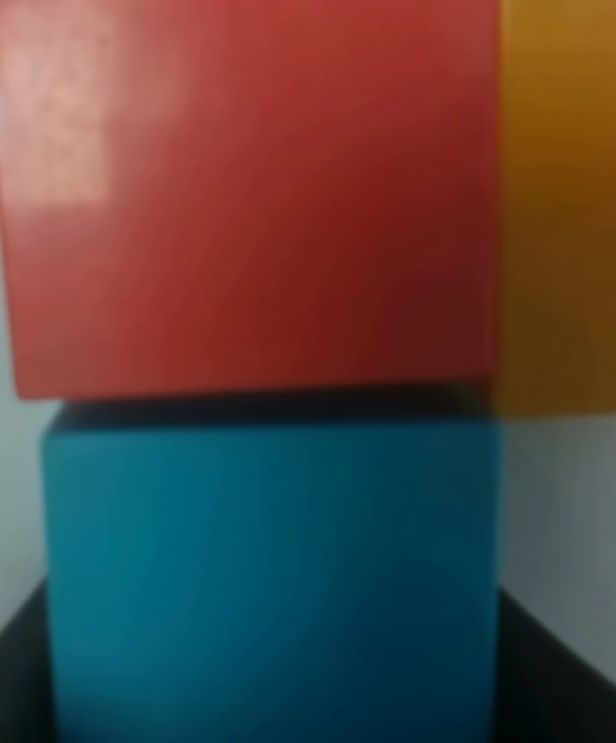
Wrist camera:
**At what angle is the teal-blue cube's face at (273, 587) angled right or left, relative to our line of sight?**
2° right

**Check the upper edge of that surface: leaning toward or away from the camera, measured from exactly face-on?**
Toward

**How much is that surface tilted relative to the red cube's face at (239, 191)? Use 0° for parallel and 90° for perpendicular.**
1°

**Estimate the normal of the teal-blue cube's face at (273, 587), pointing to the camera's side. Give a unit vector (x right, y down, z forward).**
[0.08, 0.22, -0.97]

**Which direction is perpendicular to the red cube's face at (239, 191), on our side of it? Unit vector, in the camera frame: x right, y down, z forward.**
[0.09, 0.20, -0.98]

